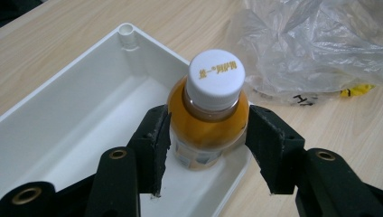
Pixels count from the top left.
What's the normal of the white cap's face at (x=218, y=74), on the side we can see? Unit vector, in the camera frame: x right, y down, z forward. (0.02, -0.35, -0.94)
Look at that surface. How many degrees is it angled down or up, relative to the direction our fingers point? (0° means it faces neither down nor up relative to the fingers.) up by 38°
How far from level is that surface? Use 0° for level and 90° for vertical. 3°
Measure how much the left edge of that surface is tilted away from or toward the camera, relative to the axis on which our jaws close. toward by 1°
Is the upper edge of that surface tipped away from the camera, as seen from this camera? yes
